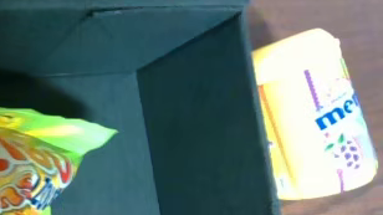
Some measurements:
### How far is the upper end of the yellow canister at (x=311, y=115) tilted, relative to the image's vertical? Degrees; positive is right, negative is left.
-13

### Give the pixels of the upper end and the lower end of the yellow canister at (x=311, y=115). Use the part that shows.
(x=292, y=35) and (x=329, y=195)

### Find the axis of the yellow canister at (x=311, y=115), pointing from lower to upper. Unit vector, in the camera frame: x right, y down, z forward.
[-0.26, -0.96, -0.03]

